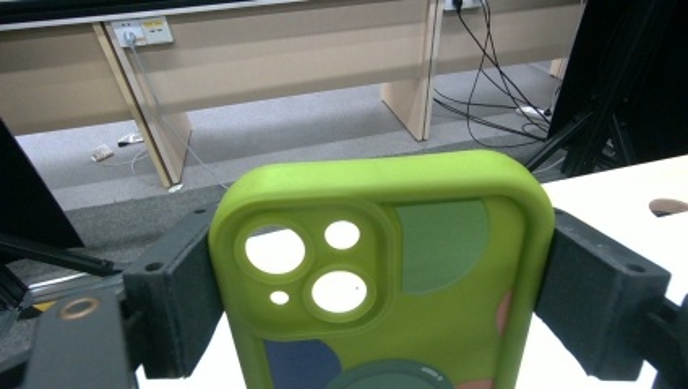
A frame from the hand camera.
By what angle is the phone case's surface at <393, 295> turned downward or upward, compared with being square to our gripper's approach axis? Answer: 1° downward
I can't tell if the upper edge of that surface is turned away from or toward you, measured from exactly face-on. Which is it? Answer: toward me
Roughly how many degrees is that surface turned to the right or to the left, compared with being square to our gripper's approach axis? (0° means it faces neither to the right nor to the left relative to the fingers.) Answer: 1° to the right
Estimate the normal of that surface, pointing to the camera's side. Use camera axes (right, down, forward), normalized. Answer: (0.02, 0.31, -0.95)
